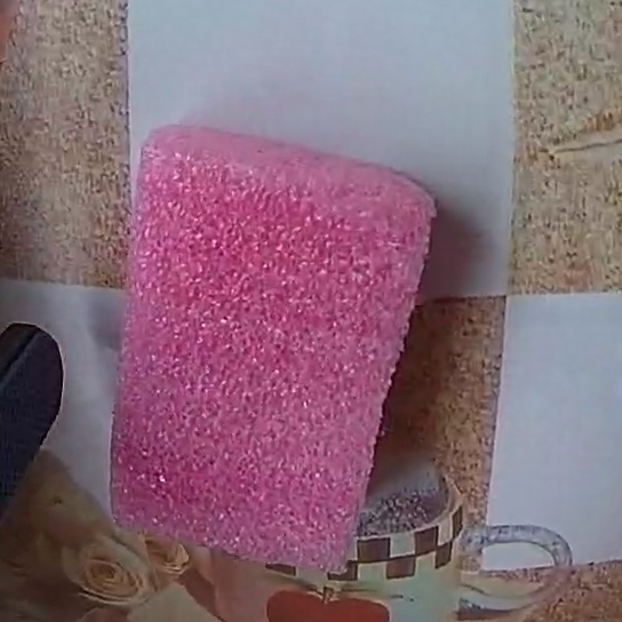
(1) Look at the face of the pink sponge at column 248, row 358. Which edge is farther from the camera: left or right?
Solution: The left edge.
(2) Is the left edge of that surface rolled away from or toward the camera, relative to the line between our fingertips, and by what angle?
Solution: Away from the camera by 3 deg.
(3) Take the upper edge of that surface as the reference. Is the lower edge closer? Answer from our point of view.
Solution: Nope.
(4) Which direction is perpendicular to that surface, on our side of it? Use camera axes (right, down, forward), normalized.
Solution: [-0.08, 0.31, -0.95]
